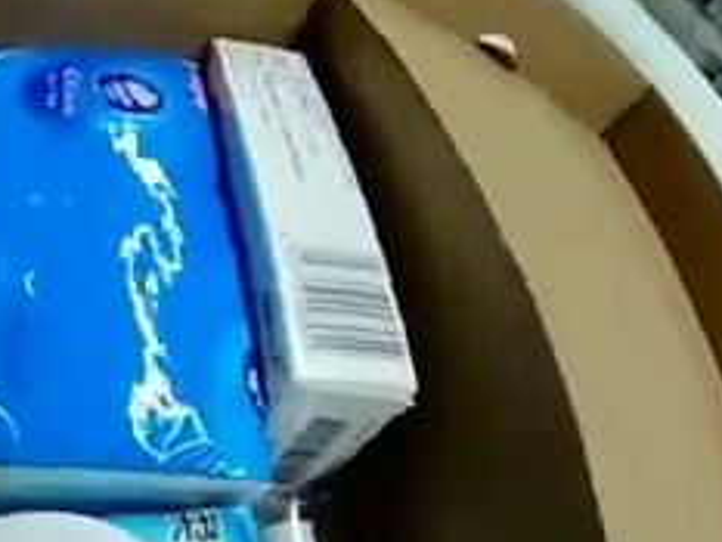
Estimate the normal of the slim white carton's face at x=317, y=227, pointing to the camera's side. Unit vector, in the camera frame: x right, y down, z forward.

[0.34, -0.63, -0.70]

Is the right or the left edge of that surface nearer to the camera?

left

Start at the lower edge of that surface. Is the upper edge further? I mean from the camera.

yes

